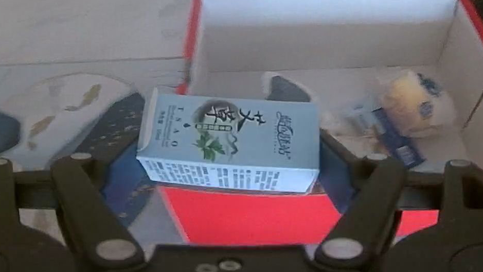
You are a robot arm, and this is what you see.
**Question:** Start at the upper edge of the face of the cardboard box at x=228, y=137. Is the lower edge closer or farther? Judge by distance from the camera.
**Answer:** closer

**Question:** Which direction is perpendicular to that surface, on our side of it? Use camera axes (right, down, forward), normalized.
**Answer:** (0.02, -0.46, -0.89)

